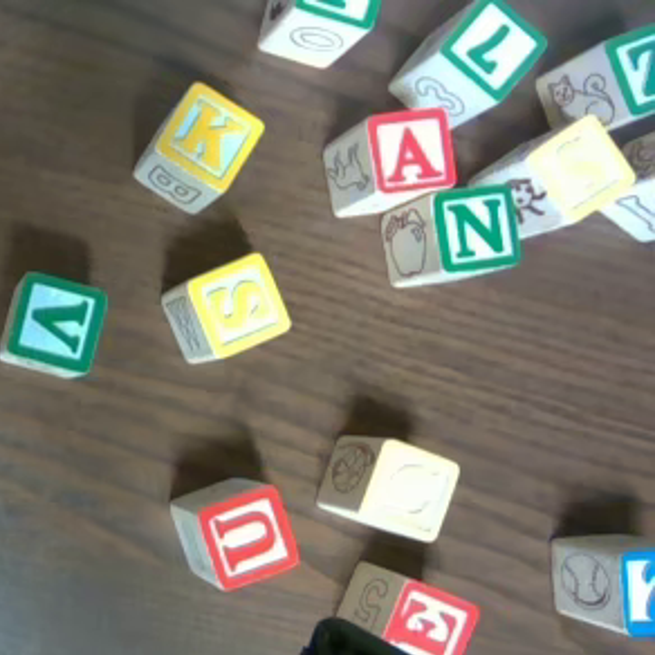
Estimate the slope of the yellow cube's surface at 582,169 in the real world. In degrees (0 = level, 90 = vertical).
1 degree
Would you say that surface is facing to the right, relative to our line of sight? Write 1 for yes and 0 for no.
1
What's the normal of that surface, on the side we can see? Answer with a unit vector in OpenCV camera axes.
x=0.47, y=-0.09, z=-0.88
